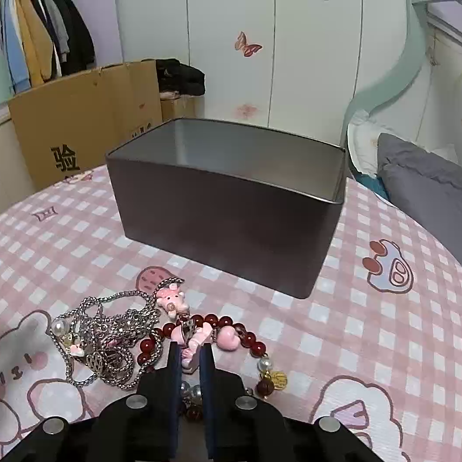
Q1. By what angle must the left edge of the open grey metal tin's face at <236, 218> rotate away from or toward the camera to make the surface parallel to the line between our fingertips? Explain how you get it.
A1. Normal (right, down, forward): x=-0.38, y=0.55, z=-0.74
Line between the fingertips: x=0.99, y=0.02, z=0.16
Result: turn it 29° toward the camera

